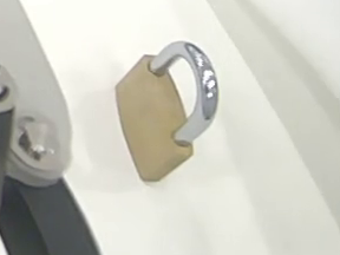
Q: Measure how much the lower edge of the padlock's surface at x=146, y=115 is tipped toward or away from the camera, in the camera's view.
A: 6° away from the camera.
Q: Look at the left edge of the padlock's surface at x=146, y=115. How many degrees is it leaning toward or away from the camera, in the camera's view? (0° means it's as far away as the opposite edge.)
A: 56° away from the camera.
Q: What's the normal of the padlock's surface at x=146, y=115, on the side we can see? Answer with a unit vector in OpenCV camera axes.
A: [-0.81, 0.06, -0.58]
